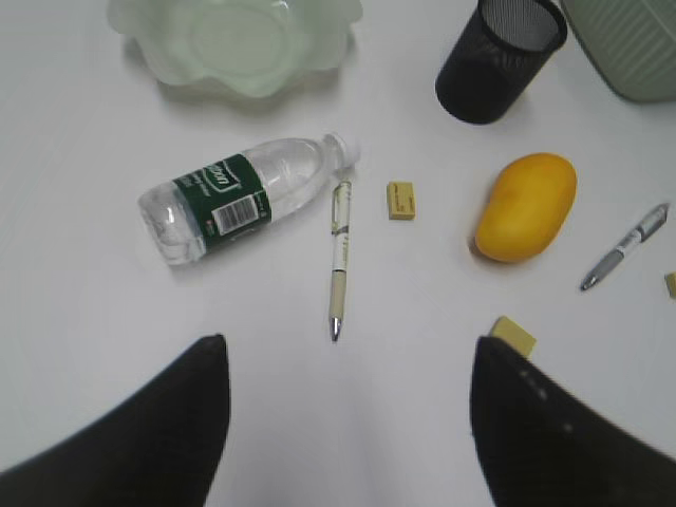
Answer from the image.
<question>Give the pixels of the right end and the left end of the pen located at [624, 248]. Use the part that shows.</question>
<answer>[670, 205] and [580, 289]</answer>
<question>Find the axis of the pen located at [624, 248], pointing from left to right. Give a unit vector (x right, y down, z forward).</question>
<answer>x=0.77, y=-0.52, z=0.37</answer>
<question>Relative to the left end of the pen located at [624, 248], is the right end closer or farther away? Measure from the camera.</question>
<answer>Farther away</answer>
